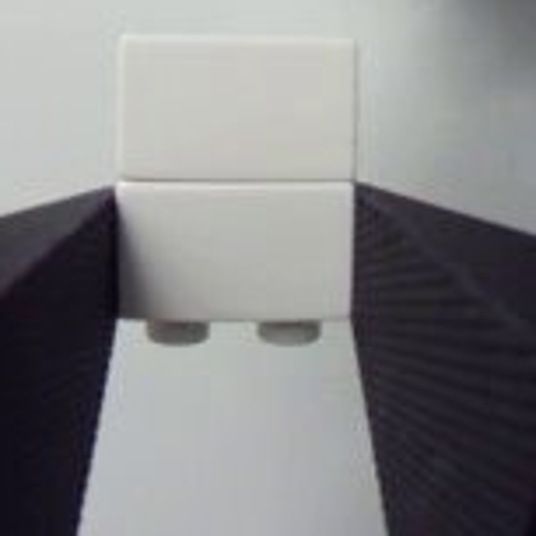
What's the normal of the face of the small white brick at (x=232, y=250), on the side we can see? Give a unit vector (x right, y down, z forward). x=0.05, y=0.22, z=-0.97
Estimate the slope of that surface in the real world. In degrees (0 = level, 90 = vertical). 28°
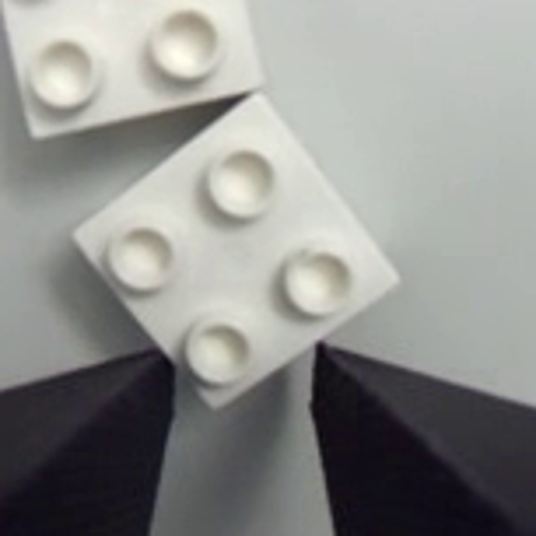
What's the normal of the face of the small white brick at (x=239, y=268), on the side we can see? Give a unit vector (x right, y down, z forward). x=-0.01, y=0.25, z=-0.97
